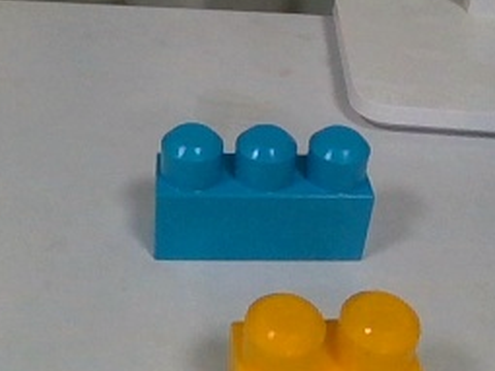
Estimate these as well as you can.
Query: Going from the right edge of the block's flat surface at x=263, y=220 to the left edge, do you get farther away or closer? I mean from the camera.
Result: Closer
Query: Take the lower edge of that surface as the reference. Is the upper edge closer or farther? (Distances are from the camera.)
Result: Closer
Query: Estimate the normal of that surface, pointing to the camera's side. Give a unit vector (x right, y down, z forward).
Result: (0.10, 0.61, -0.79)
